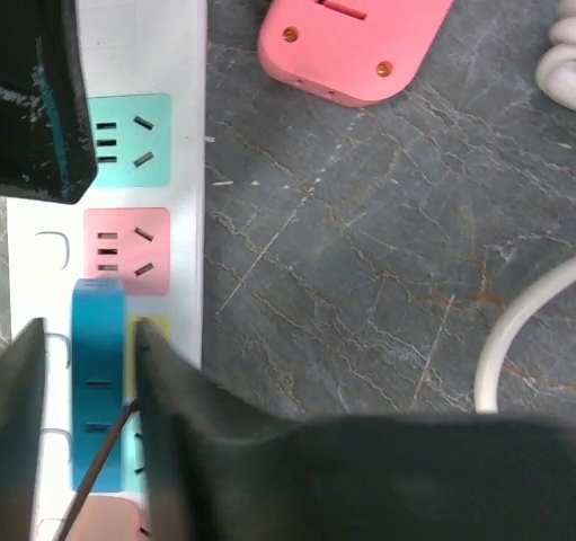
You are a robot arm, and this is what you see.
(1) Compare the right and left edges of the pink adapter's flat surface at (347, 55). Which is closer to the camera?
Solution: The left edge
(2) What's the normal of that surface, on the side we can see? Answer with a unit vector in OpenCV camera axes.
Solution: x=0.18, y=0.17, z=-0.97
